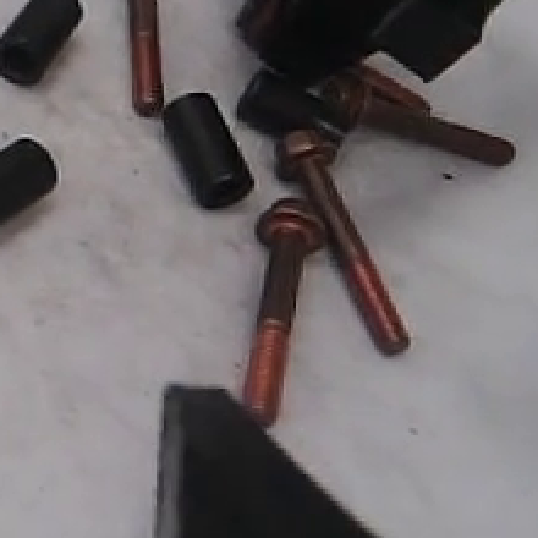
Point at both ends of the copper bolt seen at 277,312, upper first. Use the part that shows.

298,201 and 256,424

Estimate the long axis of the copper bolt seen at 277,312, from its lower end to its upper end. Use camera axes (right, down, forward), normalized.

(0.16, -0.76, 0.63)

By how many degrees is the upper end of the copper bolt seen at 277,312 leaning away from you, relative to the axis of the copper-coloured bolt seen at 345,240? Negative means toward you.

14

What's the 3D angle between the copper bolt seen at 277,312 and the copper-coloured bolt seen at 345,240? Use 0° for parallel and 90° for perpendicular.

32 deg

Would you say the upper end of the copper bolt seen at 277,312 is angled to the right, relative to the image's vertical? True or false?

true

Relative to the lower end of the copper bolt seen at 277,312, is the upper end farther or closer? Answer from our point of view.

farther

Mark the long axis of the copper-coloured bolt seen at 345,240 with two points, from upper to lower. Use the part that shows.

294,132 and 399,353

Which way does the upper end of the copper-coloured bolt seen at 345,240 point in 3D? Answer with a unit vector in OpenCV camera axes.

(-0.34, -0.84, 0.42)

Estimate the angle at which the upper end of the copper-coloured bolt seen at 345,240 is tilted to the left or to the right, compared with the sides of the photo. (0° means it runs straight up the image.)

to the left by 26 deg

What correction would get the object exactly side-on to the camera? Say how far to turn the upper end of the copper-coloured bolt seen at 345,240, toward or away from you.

turn it toward me by 25 deg

